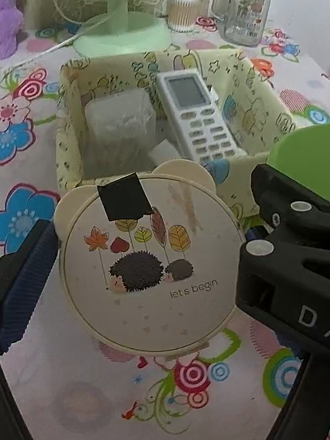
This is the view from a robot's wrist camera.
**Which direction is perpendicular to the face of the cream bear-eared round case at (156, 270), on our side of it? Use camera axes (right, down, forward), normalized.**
x=0.06, y=-0.28, z=-0.96

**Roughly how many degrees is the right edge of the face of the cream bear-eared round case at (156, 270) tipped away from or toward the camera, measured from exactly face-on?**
2 degrees away.

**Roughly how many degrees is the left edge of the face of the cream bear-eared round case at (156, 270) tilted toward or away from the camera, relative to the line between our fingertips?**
0 degrees.

